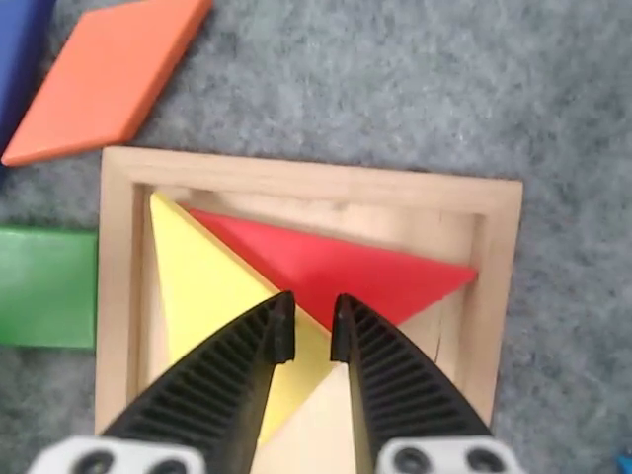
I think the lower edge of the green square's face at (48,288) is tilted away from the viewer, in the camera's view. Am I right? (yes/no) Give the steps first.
Normal (right, down, forward): (0.00, 0.14, -0.99)
Result: Yes.
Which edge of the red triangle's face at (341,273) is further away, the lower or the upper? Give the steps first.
Normal (right, down, forward): (-0.03, 0.16, -0.99)
Result: The lower edge.
